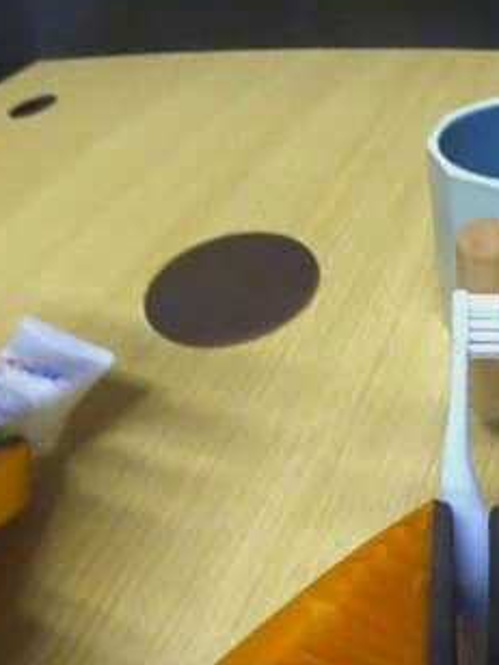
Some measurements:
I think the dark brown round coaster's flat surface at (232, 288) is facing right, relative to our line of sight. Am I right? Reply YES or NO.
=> NO
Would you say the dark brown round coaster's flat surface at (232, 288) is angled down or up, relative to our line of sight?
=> up
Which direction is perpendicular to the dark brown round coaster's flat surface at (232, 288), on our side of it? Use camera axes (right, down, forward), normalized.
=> [-0.26, -0.69, -0.67]
